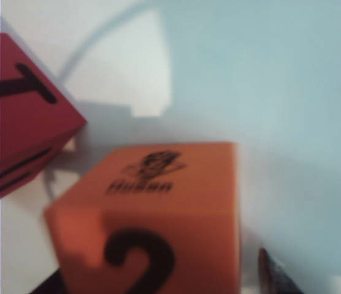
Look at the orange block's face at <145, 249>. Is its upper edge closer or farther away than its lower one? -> Closer.
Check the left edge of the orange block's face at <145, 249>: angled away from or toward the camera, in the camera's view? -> Away from the camera.
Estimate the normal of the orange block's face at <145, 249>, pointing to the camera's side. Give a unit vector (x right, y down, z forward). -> [-0.23, 0.27, -0.94]
